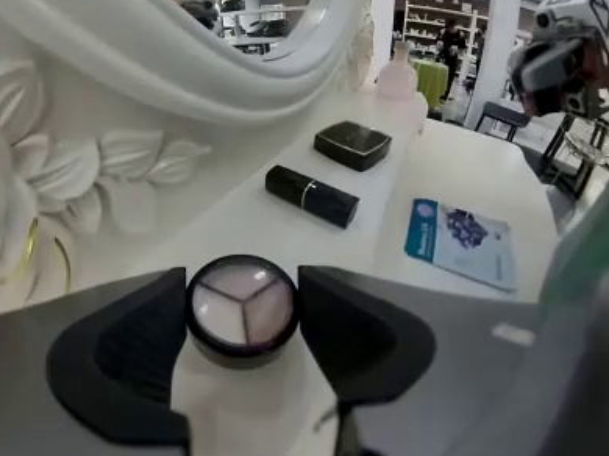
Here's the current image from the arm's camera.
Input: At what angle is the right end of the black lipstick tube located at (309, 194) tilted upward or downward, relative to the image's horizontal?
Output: down by 26°
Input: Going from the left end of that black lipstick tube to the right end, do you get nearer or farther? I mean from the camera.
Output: nearer
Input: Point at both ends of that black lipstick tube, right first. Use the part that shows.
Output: (354, 215) and (267, 173)
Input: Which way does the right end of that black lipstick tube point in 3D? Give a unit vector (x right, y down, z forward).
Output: [0.86, 0.47, -0.21]
